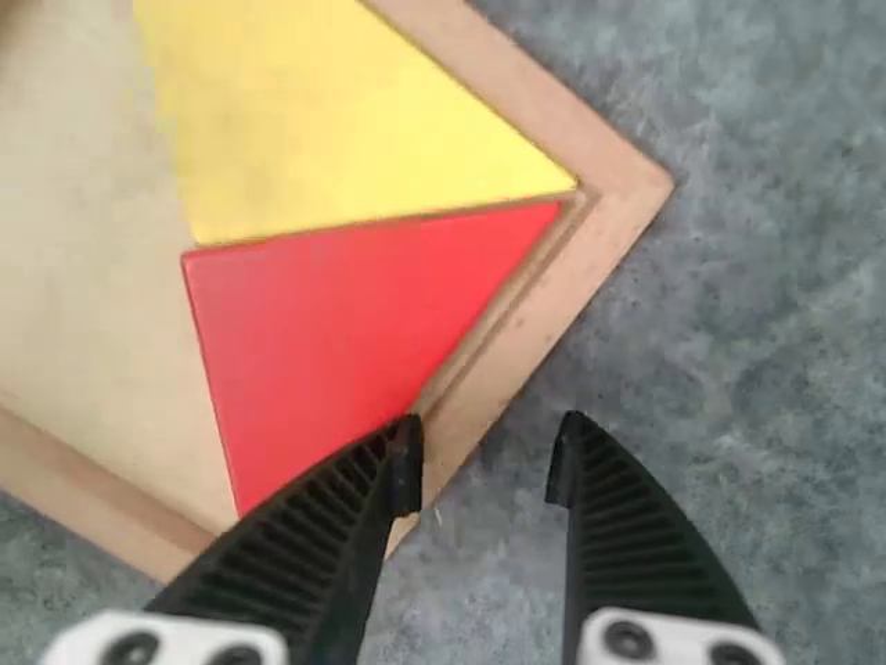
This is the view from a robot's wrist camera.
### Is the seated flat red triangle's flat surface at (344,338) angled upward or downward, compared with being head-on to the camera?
downward

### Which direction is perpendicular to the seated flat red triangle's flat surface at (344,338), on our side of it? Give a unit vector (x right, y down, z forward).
(0.00, 0.24, -0.97)

